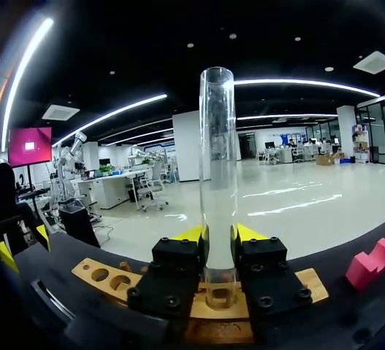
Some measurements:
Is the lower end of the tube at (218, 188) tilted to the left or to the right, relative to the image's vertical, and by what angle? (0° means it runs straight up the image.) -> 2 degrees right.
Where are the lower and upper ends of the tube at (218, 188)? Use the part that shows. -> (223, 308) and (216, 67)
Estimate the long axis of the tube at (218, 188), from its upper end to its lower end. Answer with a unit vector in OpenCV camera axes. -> [0.02, 1.00, -0.05]
